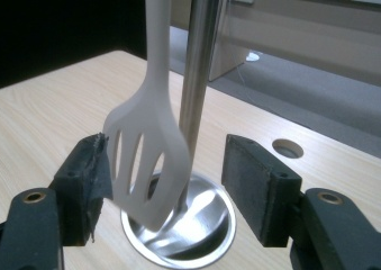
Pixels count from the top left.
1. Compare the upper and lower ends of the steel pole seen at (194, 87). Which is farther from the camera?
the lower end
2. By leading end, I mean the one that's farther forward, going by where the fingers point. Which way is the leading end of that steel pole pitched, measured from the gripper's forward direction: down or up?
down
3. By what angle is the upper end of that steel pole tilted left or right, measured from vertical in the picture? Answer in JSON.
{"direction": "right", "degrees": 6}
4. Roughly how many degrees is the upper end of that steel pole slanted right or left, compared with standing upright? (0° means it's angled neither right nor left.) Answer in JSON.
{"direction": "left", "degrees": 3}
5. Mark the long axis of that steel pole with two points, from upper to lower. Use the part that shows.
(203, 0) and (186, 164)
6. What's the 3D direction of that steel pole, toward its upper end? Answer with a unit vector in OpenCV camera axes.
x=0.09, y=-0.81, z=-0.58
